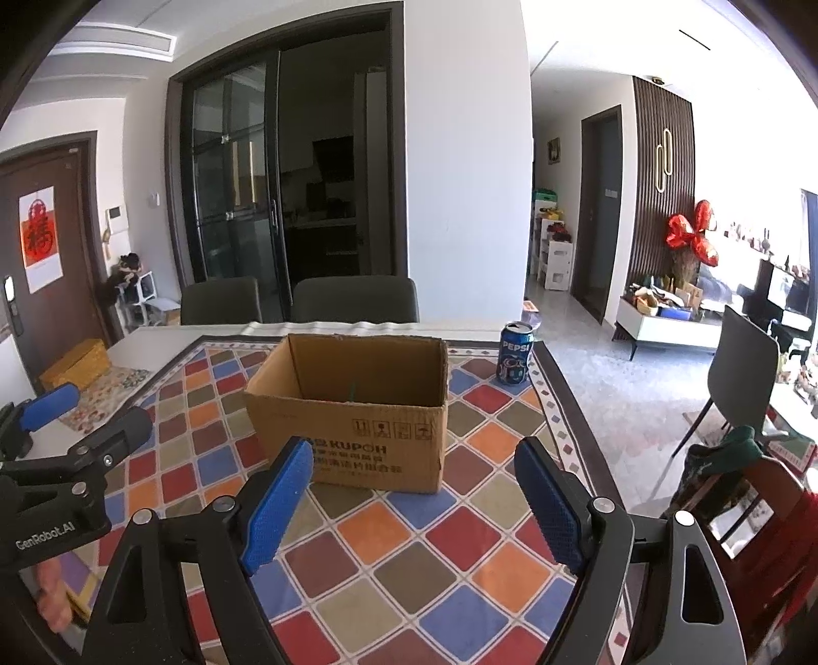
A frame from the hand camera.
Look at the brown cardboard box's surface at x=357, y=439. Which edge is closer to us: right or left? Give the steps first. Normal (right, down, forward): x=-0.11, y=0.45, z=-0.89
Result: Right.
